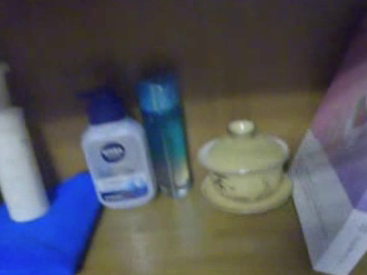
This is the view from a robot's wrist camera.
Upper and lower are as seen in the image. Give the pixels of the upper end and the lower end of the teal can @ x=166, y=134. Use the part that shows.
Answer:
x=154, y=69 and x=177, y=199
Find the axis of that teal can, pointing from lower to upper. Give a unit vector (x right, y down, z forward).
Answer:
(-0.12, -0.87, -0.47)
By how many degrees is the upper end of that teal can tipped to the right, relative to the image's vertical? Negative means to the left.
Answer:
-10
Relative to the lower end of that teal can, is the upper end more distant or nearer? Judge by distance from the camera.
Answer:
nearer
